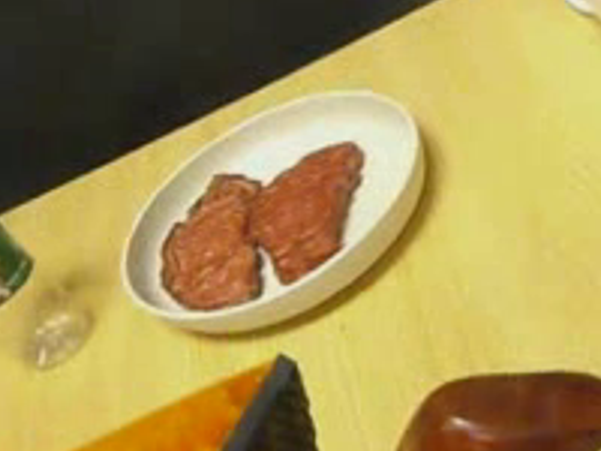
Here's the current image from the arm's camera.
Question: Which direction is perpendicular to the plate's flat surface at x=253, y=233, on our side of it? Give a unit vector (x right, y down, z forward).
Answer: x=-0.51, y=-0.66, z=-0.55

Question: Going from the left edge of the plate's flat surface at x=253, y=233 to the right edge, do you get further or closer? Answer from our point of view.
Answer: closer

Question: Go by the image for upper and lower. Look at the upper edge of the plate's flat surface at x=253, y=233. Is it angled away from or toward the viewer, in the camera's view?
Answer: away

